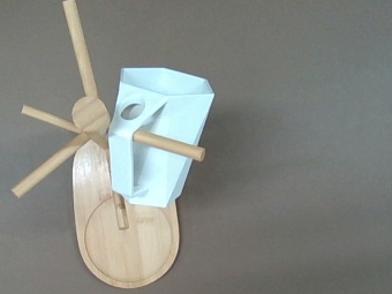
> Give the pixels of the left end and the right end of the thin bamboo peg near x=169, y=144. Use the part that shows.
x=134, y=134 and x=204, y=155
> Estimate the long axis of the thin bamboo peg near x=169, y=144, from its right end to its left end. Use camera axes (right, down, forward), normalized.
x=-0.90, y=-0.28, z=0.33
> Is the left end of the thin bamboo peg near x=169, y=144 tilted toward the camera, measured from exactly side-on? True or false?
False.
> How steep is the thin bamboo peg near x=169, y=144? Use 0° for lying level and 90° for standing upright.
23°.
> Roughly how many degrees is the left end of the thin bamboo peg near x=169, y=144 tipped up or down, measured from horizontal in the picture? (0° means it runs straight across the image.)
17° up.
